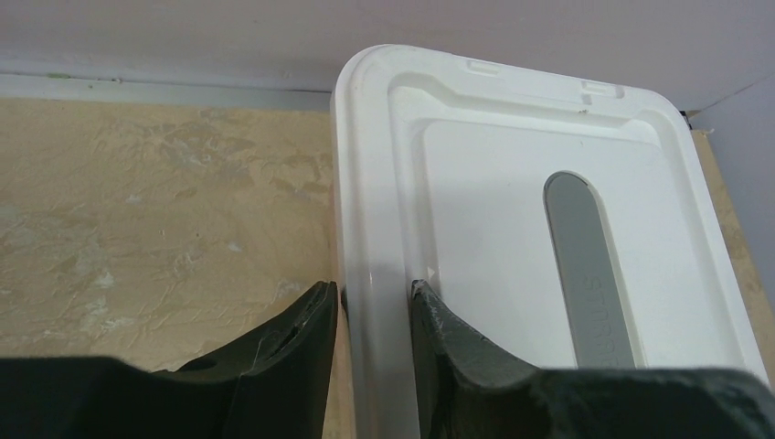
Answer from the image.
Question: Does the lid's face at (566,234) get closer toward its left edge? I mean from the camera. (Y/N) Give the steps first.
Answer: Normal (right, down, forward): [0.30, -0.32, -0.90]
Result: Y

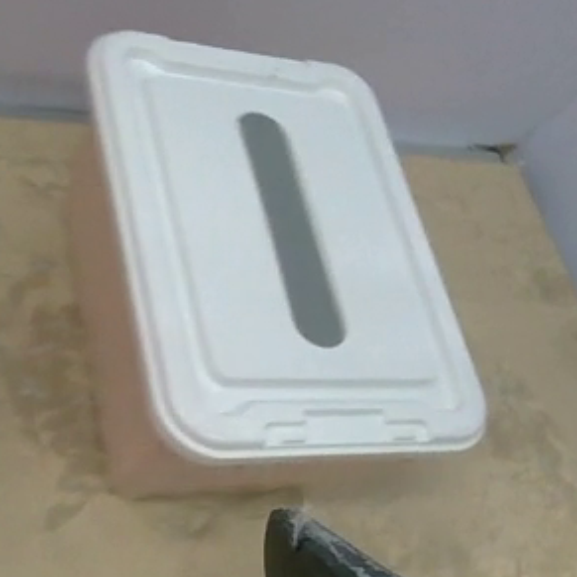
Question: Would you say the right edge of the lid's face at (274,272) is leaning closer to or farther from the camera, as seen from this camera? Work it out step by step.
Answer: Normal (right, down, forward): [0.49, -0.51, -0.71]
Result: Farther

